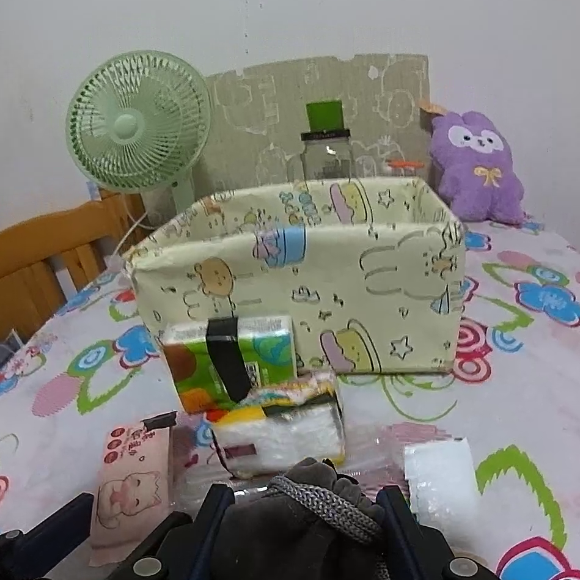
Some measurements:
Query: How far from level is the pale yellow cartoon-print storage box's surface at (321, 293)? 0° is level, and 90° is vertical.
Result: 90°
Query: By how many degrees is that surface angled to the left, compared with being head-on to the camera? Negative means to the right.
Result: 4
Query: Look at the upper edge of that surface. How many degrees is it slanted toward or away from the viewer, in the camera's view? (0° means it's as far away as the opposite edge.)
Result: toward the viewer by 27°
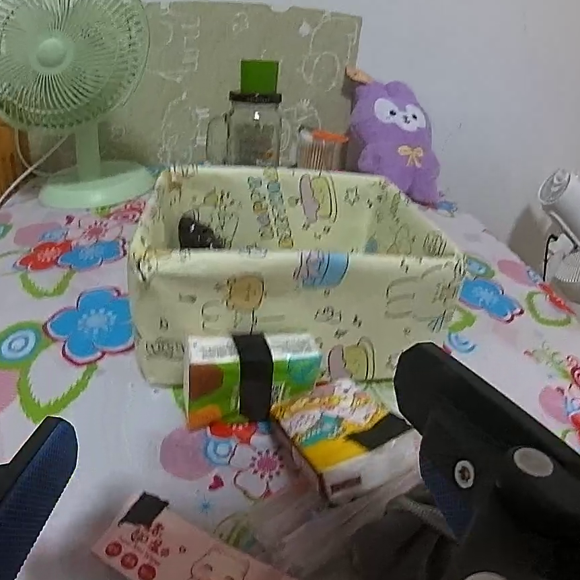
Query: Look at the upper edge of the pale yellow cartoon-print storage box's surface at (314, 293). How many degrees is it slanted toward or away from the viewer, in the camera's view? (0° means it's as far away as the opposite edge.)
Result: toward the viewer by 35°
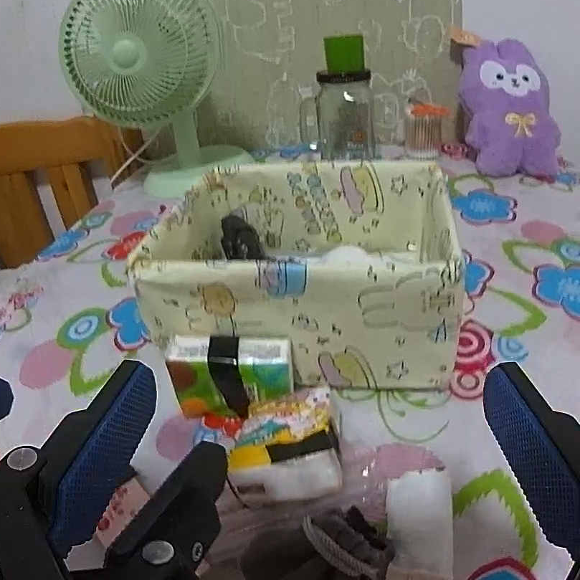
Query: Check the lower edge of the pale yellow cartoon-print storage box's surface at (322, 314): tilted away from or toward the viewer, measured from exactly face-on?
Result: away from the viewer
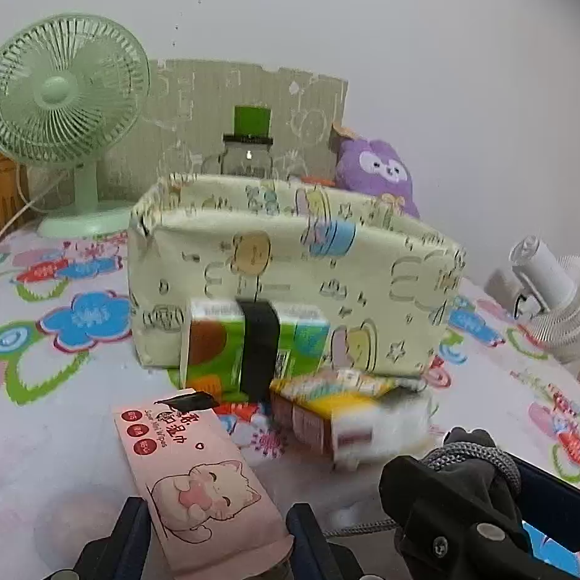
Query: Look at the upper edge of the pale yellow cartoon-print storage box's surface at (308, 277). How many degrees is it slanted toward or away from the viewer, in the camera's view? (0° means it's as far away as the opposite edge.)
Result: toward the viewer by 25°
